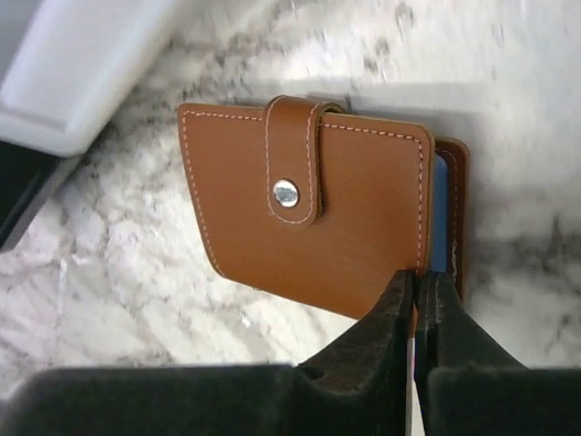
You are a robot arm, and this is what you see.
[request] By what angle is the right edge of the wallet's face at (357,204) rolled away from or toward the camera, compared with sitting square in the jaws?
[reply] Toward by 24°.
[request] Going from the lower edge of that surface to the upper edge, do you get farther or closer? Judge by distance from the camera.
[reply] Closer.
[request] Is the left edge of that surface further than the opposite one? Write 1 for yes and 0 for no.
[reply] 1
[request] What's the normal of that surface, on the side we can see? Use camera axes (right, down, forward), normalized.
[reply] x=-0.64, y=0.38, z=-0.67
